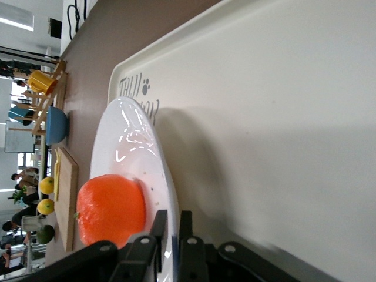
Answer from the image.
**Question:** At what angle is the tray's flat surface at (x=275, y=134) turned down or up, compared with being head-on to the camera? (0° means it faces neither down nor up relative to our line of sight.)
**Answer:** Up by 5°

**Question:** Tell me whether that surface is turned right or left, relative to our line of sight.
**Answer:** Left

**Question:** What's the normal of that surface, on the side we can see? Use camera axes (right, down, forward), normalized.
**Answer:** x=-0.81, y=-0.06, z=-0.58

